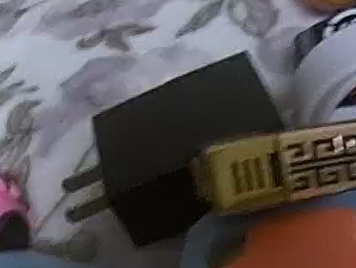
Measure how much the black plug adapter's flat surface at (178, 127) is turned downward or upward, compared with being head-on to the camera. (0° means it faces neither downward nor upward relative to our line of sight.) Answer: 45° up
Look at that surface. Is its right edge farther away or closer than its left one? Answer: closer
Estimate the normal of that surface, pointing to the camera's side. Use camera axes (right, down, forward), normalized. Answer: [-0.33, -0.66, -0.68]
